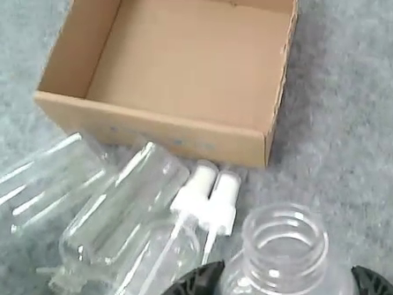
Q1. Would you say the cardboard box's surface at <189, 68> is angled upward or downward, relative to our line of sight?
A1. upward

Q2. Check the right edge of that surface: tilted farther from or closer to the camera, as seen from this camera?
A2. closer to the camera

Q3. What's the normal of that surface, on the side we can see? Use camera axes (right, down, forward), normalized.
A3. x=-0.19, y=-0.46, z=-0.87

